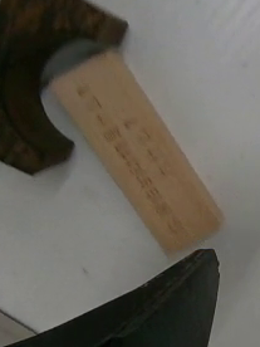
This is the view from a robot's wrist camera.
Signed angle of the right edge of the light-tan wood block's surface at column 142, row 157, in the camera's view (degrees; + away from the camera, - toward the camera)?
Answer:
-13
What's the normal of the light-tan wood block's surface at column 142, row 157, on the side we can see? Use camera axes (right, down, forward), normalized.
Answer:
x=-0.24, y=0.17, z=-0.96
